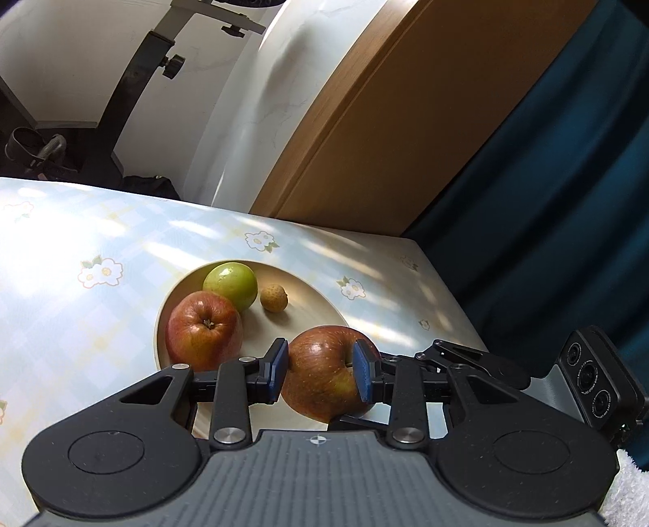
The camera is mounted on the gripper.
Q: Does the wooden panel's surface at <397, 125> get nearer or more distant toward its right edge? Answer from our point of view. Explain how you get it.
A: Normal (right, down, forward): [0.36, 0.77, -0.53]
Result: more distant
